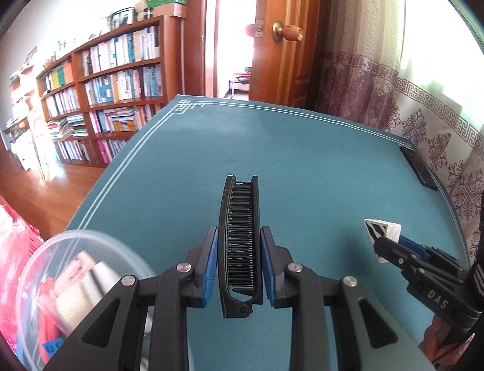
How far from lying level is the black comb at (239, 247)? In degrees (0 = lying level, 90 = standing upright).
10°
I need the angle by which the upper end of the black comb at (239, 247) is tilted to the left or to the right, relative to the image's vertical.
left by 1°
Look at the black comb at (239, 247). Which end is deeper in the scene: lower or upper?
upper
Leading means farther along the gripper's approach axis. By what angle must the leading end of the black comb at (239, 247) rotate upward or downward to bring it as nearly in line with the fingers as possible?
turn it down by 40°
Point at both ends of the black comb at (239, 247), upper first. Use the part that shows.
(238, 175) and (241, 318)
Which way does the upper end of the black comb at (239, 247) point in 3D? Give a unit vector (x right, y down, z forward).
(-0.03, -0.83, 0.56)
